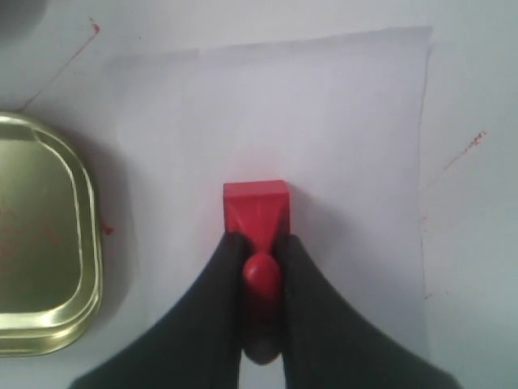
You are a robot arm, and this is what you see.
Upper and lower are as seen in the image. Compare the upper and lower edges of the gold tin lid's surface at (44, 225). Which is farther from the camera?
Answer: lower
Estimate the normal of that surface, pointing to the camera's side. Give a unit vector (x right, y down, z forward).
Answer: [0.10, 0.31, -0.95]
